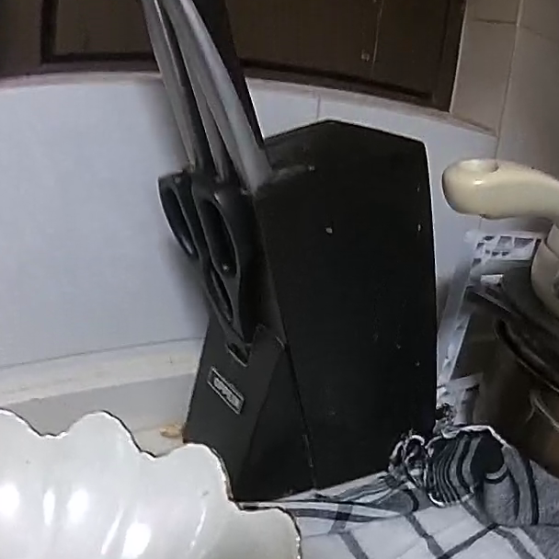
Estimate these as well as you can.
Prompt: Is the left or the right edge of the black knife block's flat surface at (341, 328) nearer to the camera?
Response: The left edge.

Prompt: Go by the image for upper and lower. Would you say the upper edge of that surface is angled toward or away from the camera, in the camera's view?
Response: Toward the camera.

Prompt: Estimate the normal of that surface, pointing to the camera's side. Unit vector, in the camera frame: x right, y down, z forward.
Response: [0.48, 0.34, -0.81]

